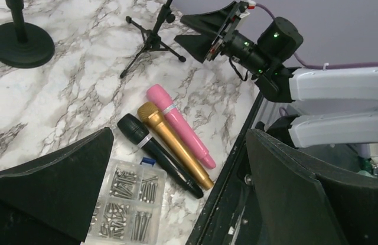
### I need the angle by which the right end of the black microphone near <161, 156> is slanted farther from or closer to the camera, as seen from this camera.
farther by 11°

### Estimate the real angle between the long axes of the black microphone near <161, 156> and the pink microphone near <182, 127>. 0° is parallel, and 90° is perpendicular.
10°

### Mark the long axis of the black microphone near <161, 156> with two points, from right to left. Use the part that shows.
<202, 196> and <122, 118>

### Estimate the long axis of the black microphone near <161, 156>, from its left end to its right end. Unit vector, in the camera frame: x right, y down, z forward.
(0.69, 0.70, 0.16)

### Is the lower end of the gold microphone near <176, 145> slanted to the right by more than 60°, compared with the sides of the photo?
no

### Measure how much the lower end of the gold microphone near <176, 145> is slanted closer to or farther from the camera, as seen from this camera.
farther by 7°

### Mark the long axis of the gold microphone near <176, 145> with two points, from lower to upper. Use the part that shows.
<211, 187> and <142, 104>

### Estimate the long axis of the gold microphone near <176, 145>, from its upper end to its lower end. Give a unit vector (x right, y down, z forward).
(0.63, 0.77, 0.08)

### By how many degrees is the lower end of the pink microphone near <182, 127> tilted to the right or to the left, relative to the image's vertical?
right by 36°

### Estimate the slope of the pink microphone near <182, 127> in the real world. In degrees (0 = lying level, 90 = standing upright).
5°

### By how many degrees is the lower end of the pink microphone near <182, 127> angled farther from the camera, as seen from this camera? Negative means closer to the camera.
3

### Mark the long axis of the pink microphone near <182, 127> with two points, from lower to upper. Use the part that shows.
<212, 169> and <152, 86>

